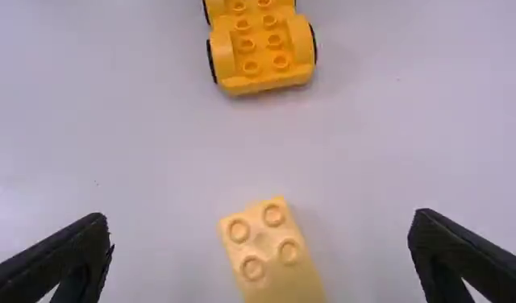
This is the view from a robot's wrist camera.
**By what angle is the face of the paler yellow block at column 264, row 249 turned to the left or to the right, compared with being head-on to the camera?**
1° left

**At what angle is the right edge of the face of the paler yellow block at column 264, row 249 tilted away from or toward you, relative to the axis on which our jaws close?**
1° toward

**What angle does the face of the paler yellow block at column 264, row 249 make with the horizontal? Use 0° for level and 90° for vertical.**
4°

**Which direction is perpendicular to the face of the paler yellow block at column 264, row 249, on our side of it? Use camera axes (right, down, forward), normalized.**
[-0.04, -0.33, -0.94]

